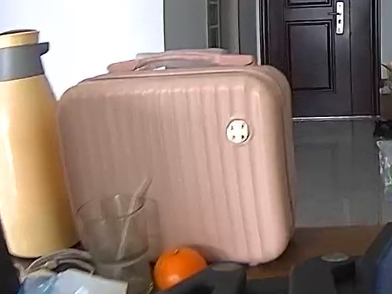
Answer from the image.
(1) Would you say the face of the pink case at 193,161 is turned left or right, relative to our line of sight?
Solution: left
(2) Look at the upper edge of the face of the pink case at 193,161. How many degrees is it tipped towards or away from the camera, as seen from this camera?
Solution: towards by 18°
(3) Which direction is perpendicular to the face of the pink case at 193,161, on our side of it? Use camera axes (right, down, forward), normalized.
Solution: x=-0.27, y=0.26, z=-0.92
